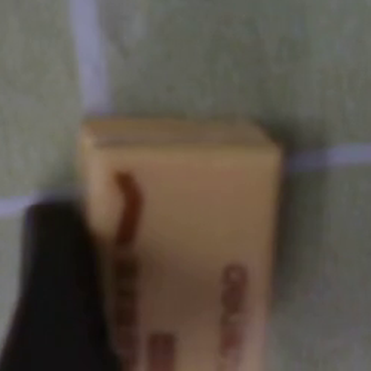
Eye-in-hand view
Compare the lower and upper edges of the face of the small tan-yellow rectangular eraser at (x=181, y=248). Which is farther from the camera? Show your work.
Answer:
Normal (right, down, forward): [0.26, 0.44, -0.86]
Result: Lower.
